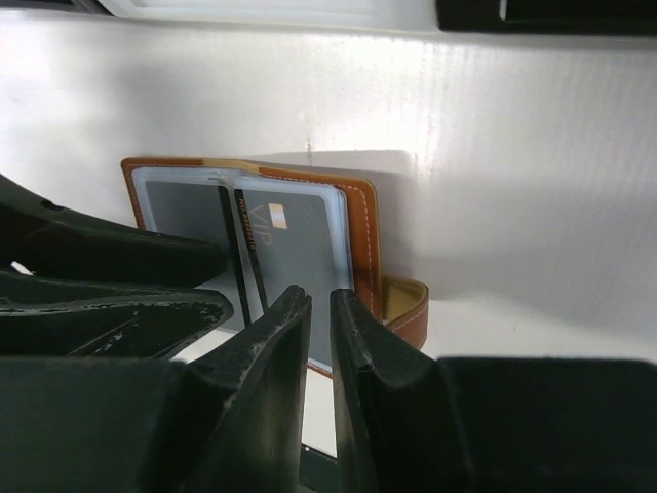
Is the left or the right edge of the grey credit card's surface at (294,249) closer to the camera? the right edge
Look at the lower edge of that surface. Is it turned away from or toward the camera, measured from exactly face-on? away from the camera
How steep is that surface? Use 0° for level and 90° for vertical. 8 degrees
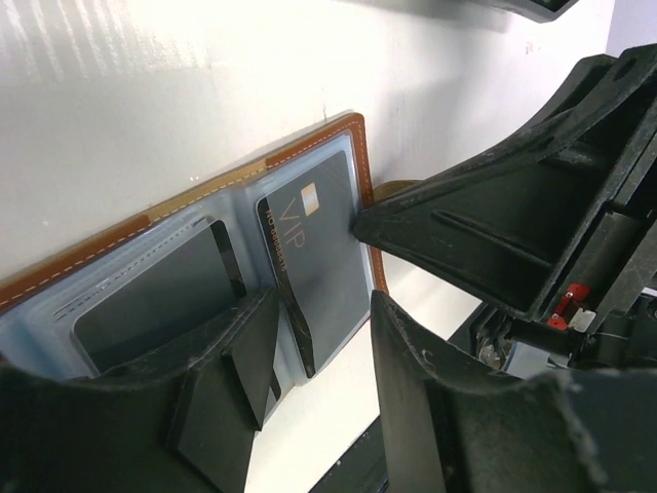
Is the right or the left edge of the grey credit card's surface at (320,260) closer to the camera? the left edge
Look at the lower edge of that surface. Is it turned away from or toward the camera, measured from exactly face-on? away from the camera
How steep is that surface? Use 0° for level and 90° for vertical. 3 degrees
